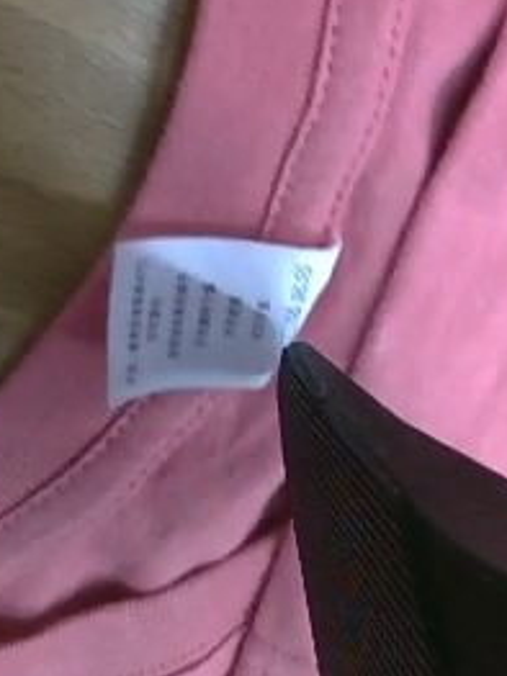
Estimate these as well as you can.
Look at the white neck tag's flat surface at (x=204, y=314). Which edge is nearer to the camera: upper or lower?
Upper
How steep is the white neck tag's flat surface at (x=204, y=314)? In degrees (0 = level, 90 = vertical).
5°
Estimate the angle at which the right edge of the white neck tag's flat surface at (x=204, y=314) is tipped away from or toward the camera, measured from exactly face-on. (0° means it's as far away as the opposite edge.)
Away by 14°
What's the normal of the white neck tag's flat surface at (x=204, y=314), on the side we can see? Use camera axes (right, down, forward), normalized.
(0.25, 0.48, -0.84)
